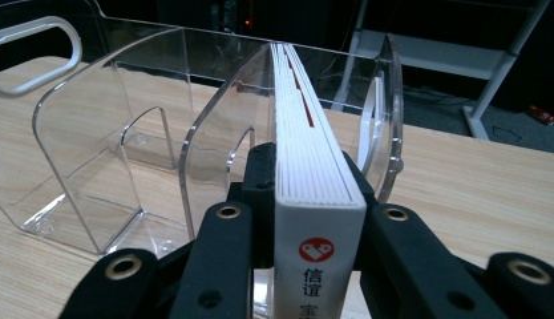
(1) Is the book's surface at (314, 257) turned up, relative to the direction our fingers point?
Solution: No.
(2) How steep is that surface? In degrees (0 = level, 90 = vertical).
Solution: 78°.
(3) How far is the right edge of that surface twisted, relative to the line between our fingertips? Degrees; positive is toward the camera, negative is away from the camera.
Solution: 0
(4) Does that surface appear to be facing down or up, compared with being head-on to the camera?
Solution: Down.
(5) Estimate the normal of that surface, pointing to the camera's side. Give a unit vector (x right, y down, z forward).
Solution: (0.03, 0.48, -0.88)
